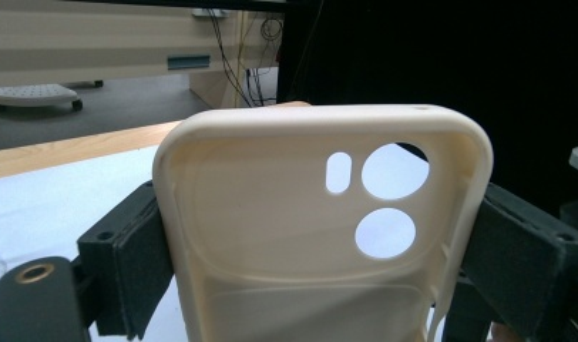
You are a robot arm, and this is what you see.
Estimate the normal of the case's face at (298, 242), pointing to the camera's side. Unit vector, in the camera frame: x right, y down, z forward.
[0.07, 0.36, -0.93]
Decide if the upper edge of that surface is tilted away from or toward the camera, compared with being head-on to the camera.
Toward the camera.
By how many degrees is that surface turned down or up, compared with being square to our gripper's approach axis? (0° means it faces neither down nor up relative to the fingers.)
4° down.
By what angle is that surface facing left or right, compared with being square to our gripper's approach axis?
3° right.
